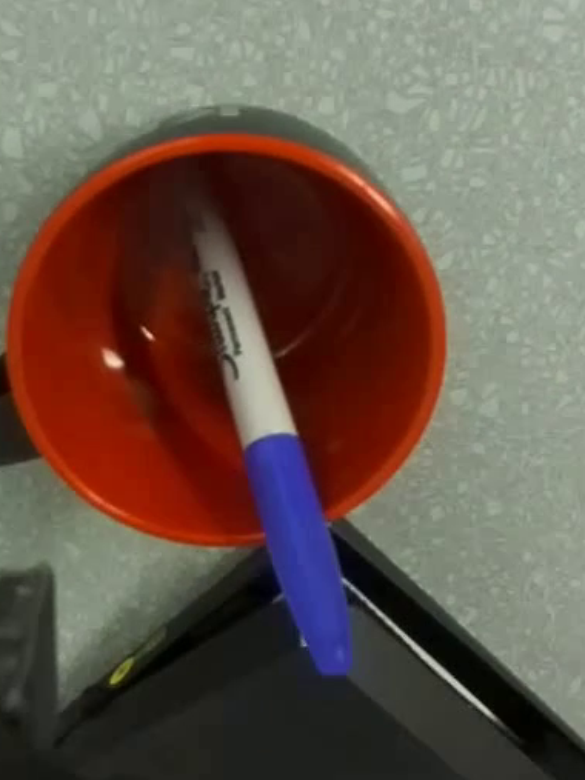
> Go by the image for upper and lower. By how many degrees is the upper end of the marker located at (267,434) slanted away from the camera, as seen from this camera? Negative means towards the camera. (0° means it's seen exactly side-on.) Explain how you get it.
Ends: upper (197,192); lower (337,675)
Axis, lower to upper (right, down, forward): x=-0.26, y=-0.84, z=0.48
Result: 28
